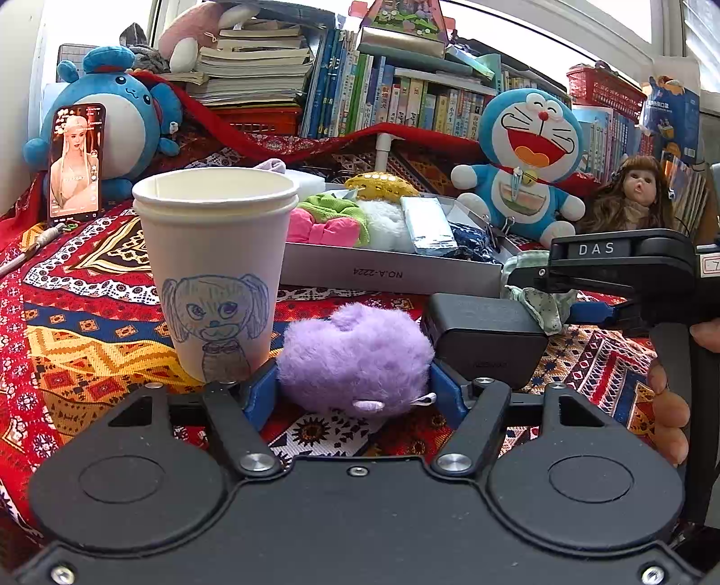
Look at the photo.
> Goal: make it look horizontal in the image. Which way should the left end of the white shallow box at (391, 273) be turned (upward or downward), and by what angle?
Turn it down by 5 degrees
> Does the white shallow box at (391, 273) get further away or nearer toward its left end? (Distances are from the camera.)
Nearer
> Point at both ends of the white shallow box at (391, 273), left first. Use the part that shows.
(281, 264) and (500, 283)
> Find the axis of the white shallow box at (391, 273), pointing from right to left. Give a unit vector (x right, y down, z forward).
x=-0.99, y=-0.08, z=-0.14
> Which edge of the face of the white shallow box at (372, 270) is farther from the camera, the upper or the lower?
Lower
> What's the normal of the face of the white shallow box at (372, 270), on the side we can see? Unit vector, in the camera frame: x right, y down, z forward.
x=0.08, y=0.53, z=-0.84
